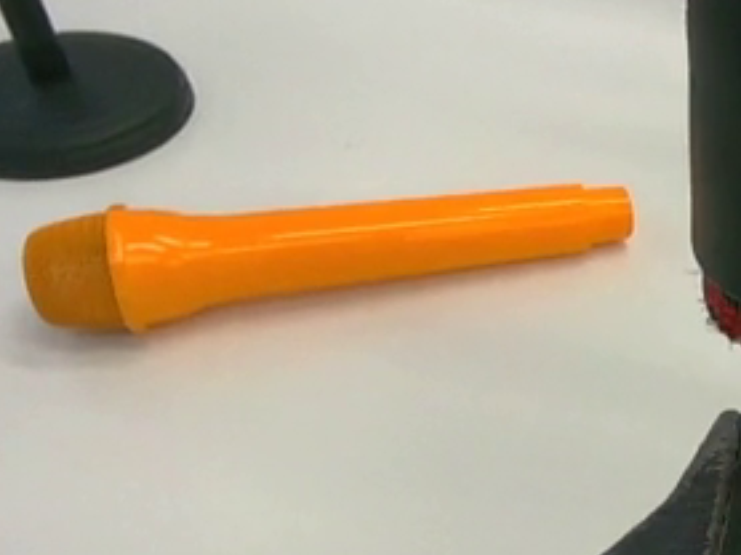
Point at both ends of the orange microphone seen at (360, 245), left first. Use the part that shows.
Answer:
(26, 284) and (632, 213)
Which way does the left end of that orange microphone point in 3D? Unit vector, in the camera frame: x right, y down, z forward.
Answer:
[-0.99, 0.15, -0.05]
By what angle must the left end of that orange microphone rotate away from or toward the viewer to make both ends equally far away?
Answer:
turn it away from the viewer by 3 degrees
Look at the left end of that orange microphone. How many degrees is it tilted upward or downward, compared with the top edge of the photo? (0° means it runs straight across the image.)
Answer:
down by 7 degrees
